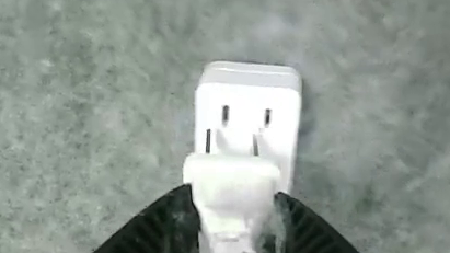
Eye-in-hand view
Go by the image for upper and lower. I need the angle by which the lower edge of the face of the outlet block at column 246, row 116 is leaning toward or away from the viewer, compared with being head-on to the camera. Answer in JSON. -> {"direction": "away", "degrees": 19}
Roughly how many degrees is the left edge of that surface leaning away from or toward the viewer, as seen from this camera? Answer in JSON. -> {"direction": "toward", "degrees": 2}
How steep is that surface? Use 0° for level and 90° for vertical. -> 7 degrees
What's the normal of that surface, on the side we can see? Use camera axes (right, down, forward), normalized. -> (-0.01, 0.35, -0.94)
